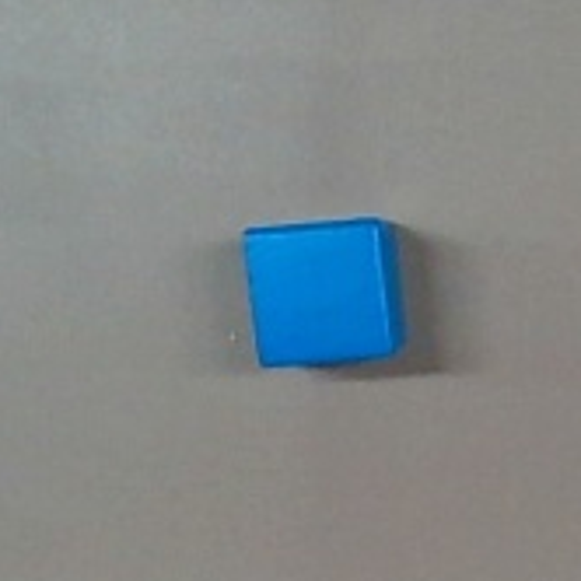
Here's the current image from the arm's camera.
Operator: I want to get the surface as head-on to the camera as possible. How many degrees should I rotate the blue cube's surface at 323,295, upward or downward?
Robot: Turn it 5 degrees upward.
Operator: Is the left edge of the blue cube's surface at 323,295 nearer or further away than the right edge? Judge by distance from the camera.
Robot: Further away.
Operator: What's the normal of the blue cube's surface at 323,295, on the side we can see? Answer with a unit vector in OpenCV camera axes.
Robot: (-0.21, 0.09, -0.97)
